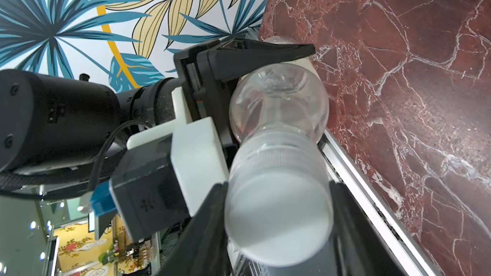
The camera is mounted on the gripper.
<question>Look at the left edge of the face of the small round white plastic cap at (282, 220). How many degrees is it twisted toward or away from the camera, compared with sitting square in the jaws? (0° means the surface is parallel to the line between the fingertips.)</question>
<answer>1 degree toward</answer>
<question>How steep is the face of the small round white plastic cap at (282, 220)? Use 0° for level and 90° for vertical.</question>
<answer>57 degrees</answer>
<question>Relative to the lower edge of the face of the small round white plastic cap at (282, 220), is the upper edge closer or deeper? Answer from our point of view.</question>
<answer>Closer</answer>
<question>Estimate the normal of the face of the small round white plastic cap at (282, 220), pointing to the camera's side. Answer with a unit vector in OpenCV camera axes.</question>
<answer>[-0.13, 0.37, -0.92]</answer>
